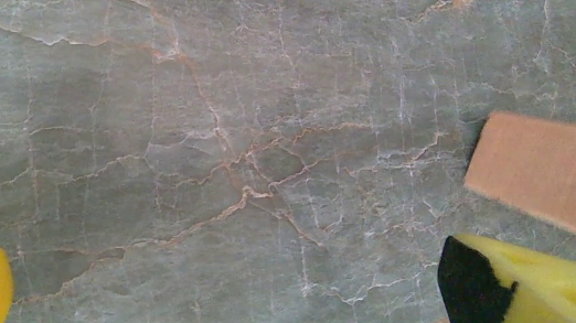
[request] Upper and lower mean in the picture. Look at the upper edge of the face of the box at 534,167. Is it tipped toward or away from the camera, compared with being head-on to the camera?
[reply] away
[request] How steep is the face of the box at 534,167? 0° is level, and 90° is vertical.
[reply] 85 deg
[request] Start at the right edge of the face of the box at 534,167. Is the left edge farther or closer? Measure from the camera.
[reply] farther
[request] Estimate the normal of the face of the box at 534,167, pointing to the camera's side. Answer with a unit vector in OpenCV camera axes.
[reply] [-0.88, -0.25, -0.41]
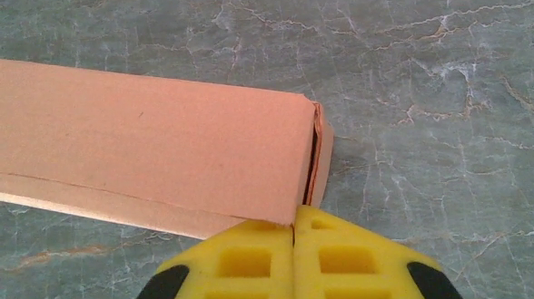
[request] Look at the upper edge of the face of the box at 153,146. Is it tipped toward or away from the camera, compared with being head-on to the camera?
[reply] away
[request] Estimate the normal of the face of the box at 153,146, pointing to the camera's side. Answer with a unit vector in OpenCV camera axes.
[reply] [-0.18, -0.30, -0.94]
